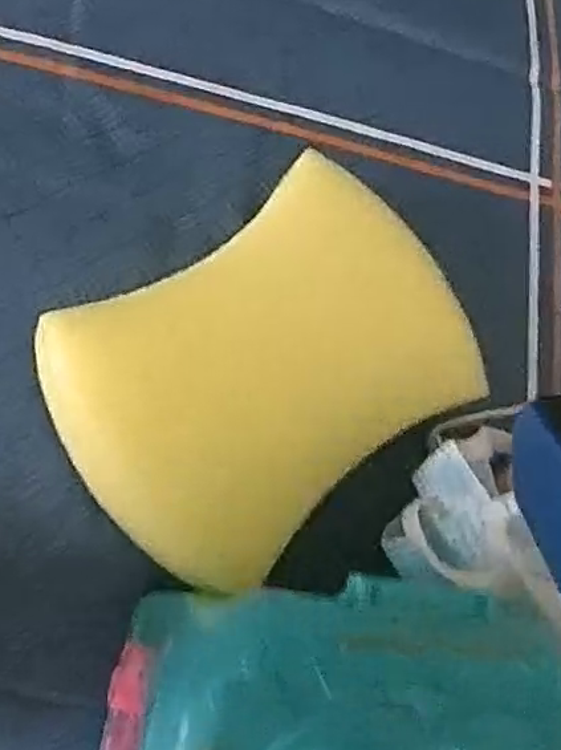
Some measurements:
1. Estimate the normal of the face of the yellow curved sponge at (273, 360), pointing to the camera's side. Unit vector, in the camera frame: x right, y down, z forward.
x=0.35, y=-0.15, z=-0.92
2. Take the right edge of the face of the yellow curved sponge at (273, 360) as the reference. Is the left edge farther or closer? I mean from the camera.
closer
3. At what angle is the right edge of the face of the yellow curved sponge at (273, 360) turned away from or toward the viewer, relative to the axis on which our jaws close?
16° away
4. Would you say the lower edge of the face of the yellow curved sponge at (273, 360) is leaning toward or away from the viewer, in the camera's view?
toward
